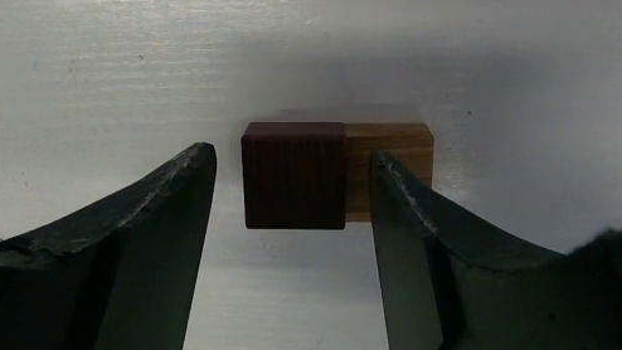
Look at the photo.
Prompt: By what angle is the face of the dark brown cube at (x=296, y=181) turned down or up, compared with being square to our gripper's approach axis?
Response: 37° up

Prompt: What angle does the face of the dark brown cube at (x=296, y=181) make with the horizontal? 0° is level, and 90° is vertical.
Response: 4°

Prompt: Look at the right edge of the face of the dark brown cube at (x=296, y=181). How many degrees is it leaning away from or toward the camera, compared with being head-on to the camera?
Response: 0°

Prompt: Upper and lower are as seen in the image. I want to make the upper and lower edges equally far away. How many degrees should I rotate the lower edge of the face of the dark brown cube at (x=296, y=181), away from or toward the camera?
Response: turn it 22° toward the camera

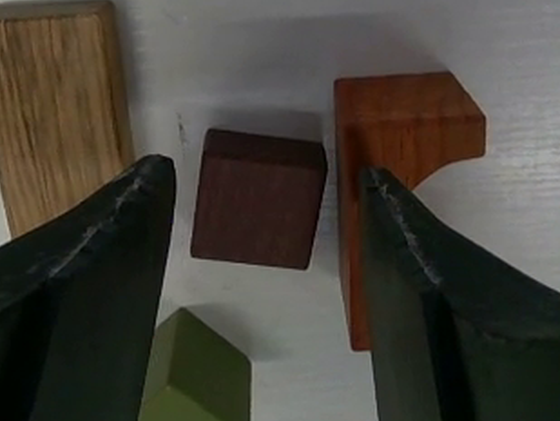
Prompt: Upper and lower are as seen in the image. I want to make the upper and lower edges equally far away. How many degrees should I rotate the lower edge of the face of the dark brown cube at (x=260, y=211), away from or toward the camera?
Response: turn it 29° toward the camera

